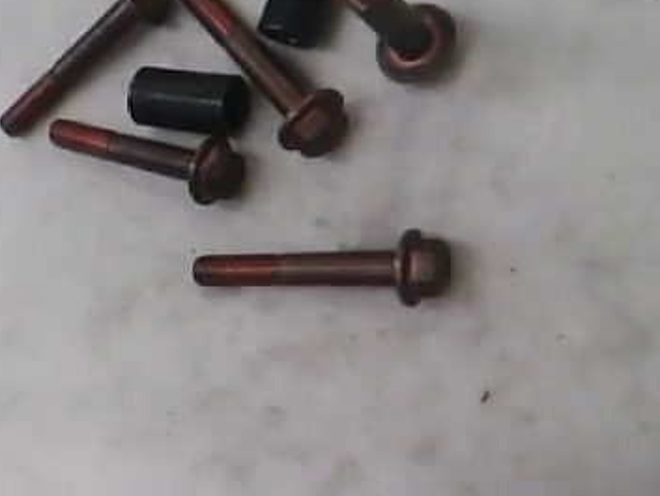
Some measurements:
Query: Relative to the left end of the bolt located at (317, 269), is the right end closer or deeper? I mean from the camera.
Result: Closer.
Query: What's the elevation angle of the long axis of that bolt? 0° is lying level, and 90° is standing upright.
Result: 5°.
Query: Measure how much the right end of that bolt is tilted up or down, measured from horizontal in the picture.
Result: 1° up.
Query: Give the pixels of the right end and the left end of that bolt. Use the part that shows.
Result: (451, 267) and (193, 271)
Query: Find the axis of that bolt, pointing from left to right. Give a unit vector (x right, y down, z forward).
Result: [0.91, -0.01, -0.41]
